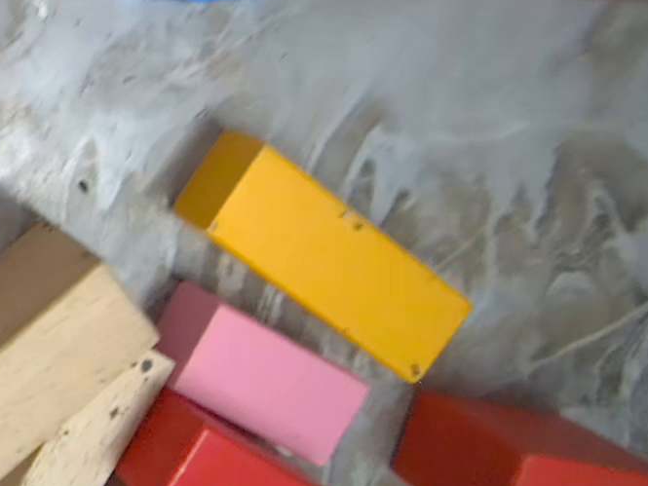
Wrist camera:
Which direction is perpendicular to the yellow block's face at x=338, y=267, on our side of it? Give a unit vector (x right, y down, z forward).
[0.70, 0.37, -0.62]
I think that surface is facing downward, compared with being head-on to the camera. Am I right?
yes
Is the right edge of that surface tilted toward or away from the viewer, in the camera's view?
away from the viewer
